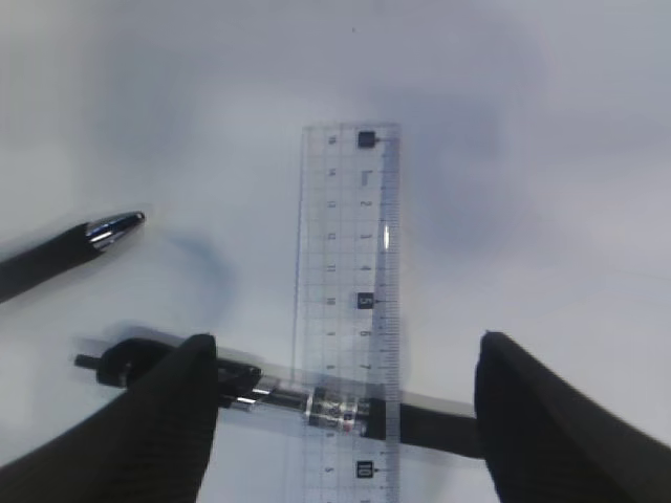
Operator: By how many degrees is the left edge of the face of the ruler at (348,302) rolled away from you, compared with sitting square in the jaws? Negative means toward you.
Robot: 3
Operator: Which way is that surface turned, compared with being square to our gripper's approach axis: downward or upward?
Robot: Up.
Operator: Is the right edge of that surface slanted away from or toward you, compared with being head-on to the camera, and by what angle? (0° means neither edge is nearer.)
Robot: Toward by 2°.
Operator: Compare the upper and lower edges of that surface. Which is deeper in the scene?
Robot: Lower.
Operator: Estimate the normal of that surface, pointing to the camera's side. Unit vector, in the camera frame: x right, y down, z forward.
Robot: x=-0.05, y=0.11, z=-0.99
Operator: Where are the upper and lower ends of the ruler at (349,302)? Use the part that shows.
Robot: (342,123) and (358,502)
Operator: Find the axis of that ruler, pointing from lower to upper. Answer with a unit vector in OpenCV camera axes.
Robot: x=-0.04, y=-0.99, z=-0.10
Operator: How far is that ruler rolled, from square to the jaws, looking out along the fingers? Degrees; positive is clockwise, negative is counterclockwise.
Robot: -3
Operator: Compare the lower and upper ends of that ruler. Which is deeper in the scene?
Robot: Lower.
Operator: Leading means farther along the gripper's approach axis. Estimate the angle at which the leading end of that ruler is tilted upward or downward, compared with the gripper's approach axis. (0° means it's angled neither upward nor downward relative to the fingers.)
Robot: Up by 73°.
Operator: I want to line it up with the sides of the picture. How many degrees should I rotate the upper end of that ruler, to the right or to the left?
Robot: Turn it right by 2°.
